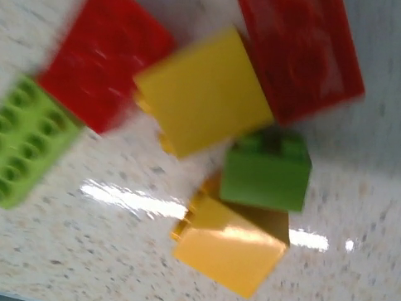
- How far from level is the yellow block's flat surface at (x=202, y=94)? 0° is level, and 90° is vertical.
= 1°
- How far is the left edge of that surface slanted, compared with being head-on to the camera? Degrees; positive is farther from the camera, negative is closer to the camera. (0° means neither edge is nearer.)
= 14
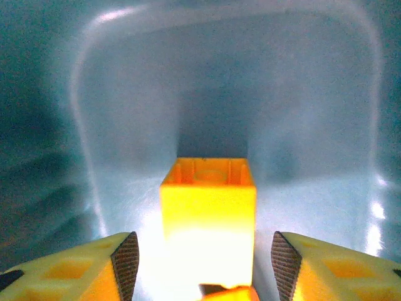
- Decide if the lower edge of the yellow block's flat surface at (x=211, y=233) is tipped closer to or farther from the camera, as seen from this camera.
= Farther from the camera
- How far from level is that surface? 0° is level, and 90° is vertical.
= 3°
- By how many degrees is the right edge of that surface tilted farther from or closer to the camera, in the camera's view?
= 4° closer to the camera
